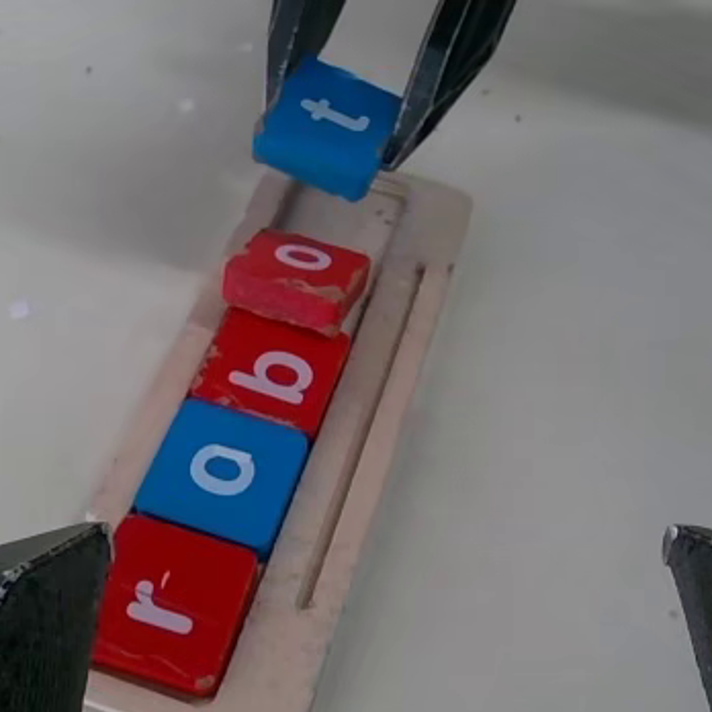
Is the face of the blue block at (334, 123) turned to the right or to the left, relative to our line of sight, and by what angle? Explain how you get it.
Normal (right, down, forward): x=0.17, y=-0.37, z=-0.91
Result: 10 degrees to the right
